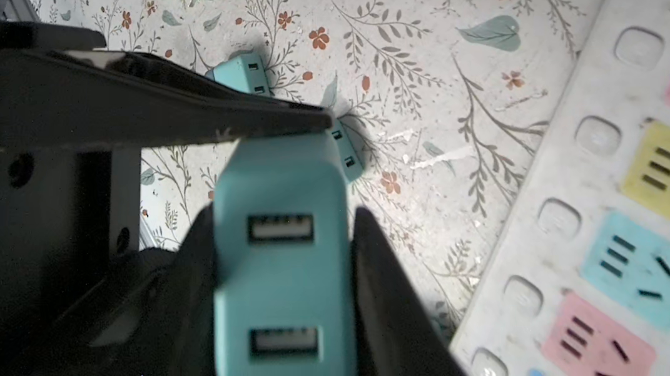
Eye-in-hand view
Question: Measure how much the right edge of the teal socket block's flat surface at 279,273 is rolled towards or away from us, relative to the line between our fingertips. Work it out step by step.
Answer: Normal (right, down, forward): [0.08, 0.26, -0.96]
Line between the fingertips: [0.99, -0.03, 0.11]
Result: 2° towards us.

